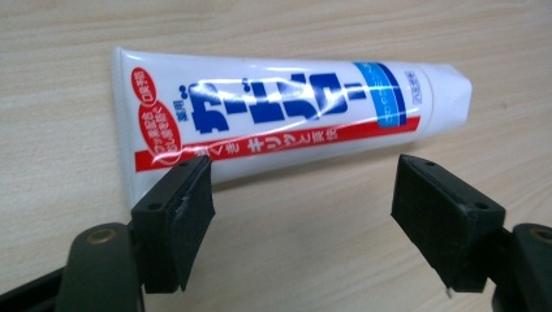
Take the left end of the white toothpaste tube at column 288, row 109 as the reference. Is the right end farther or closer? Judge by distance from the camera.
Farther
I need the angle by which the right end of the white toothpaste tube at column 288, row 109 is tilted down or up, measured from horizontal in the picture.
Up by 3 degrees
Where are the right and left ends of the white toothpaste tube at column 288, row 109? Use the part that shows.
column 470, row 101 and column 117, row 118
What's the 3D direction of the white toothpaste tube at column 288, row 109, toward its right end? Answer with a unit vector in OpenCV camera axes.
[0.98, -0.08, 0.17]
